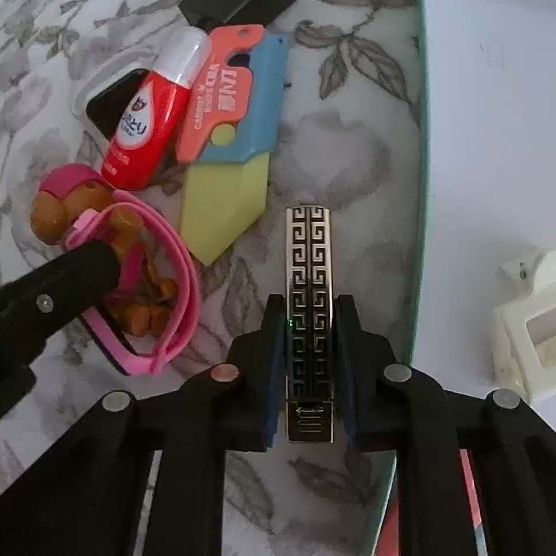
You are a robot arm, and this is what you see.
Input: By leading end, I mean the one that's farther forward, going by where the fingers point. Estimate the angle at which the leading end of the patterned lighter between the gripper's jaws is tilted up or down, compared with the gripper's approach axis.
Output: 61° up
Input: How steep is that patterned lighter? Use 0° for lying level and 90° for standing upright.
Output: 1°
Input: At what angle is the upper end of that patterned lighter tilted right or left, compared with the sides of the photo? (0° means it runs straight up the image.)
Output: 0°
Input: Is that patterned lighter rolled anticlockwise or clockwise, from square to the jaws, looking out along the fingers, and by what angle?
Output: 1° anticlockwise
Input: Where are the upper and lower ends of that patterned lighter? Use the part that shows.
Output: (307, 205) and (309, 442)
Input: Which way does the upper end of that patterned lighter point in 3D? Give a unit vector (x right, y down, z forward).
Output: [0.00, -1.00, 0.07]
